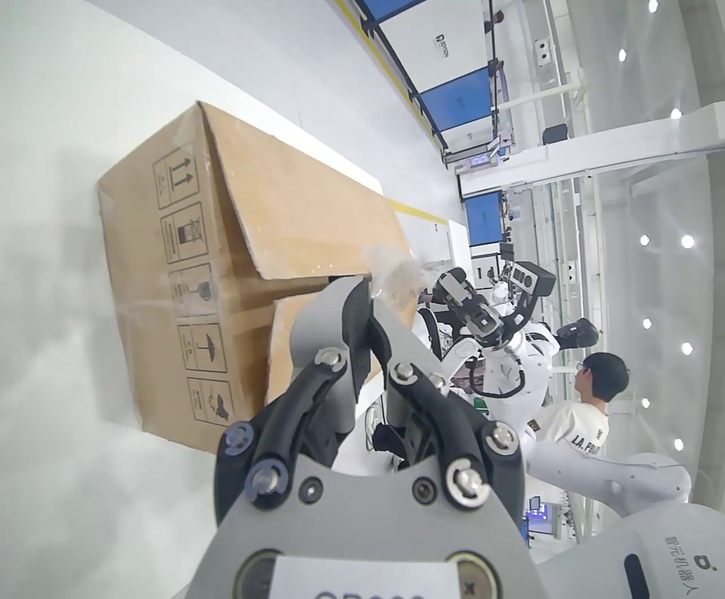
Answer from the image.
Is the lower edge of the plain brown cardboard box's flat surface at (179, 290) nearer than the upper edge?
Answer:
no
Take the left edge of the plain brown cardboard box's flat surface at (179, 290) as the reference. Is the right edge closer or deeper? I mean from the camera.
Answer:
closer
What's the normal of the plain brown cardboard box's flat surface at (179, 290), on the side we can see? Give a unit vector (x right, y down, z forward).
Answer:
(-0.45, 0.14, -0.88)
